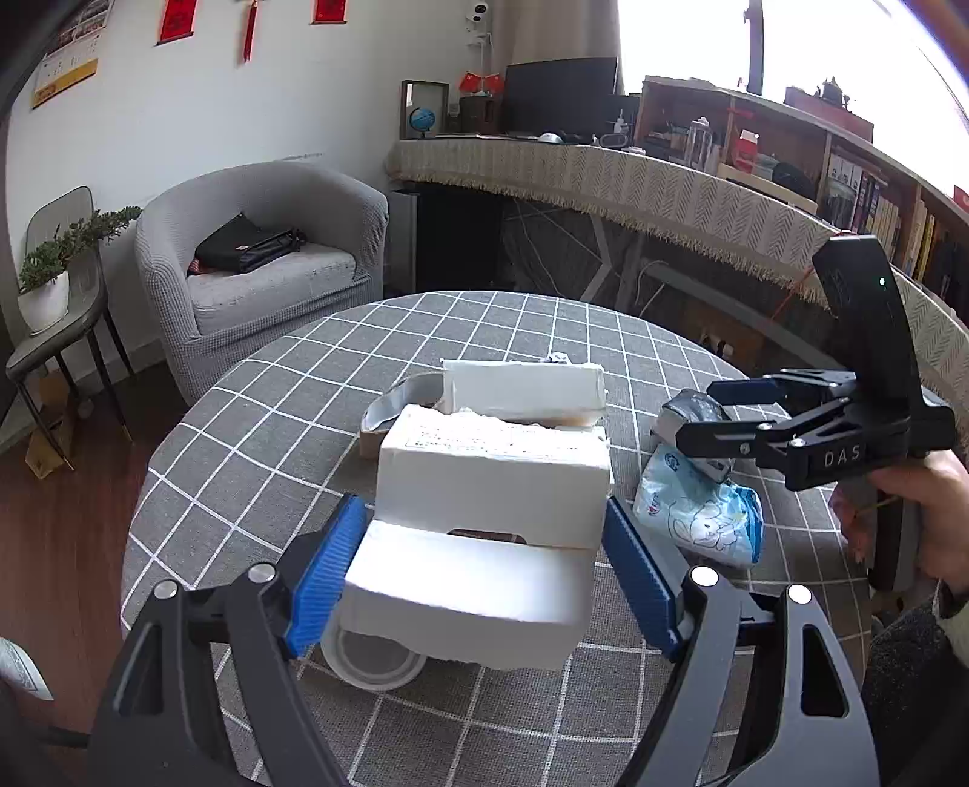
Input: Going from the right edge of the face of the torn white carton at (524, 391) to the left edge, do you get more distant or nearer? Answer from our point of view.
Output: nearer
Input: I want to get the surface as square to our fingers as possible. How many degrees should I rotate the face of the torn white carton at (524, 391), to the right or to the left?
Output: turn it to the left by 8°
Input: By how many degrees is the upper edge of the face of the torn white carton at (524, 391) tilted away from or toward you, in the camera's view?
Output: away from me by 12°
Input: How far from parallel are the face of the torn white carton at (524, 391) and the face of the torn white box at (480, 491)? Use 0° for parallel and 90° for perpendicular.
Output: 11°
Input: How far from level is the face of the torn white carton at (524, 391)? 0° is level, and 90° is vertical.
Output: 40°
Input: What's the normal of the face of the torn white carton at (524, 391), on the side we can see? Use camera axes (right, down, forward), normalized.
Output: (0.15, -0.19, -0.97)
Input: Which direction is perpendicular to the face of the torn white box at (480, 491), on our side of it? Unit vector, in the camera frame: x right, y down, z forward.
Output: (-0.03, -0.19, -0.98)
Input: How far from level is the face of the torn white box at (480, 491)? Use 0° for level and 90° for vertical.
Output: 41°
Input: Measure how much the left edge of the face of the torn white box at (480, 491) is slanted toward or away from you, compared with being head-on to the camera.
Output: away from me by 2°
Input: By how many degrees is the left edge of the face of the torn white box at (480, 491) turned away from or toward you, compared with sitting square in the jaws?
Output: away from me by 3°
